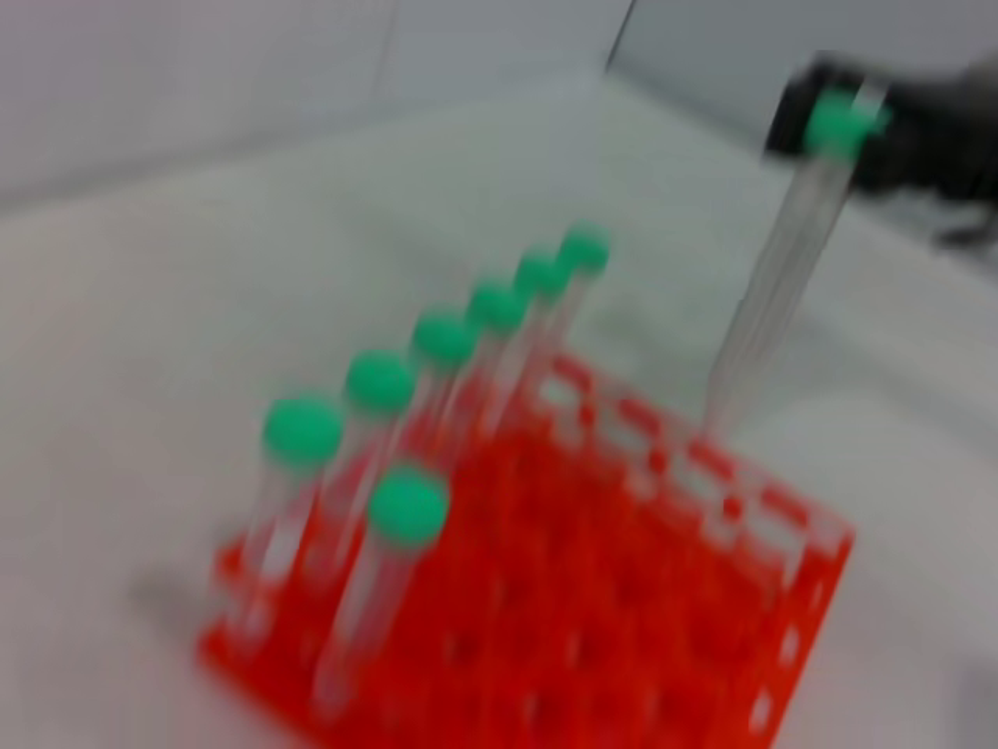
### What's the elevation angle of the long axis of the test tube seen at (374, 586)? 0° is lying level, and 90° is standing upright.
87°

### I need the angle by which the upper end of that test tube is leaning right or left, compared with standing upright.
Right by 2°

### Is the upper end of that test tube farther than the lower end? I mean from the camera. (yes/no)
No

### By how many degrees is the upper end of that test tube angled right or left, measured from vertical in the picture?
Right by 24°

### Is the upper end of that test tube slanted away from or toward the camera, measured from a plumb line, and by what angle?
Toward the camera by 3°

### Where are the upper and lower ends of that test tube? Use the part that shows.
(424, 471) and (319, 709)

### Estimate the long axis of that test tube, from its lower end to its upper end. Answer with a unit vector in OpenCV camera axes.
(0.34, -0.72, -0.61)

